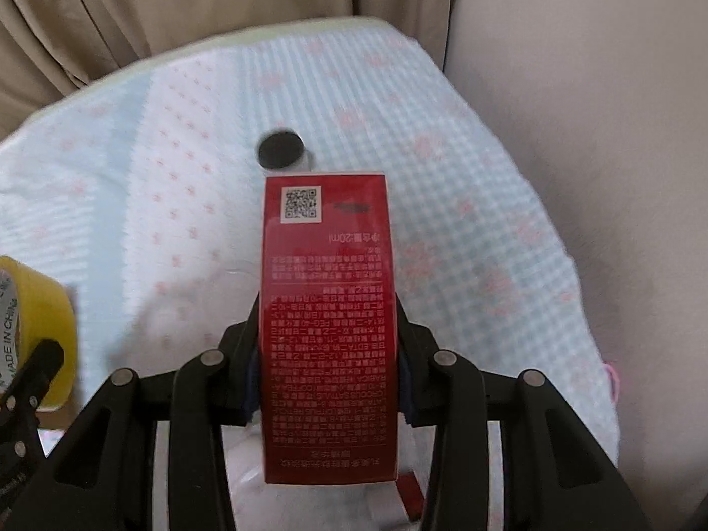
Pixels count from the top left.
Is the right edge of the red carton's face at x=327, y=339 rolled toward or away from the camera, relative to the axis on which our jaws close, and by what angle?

1° toward

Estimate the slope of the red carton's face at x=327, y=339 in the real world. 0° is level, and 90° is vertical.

8°

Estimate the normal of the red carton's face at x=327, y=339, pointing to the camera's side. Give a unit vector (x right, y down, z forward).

[0.07, -0.20, -0.98]

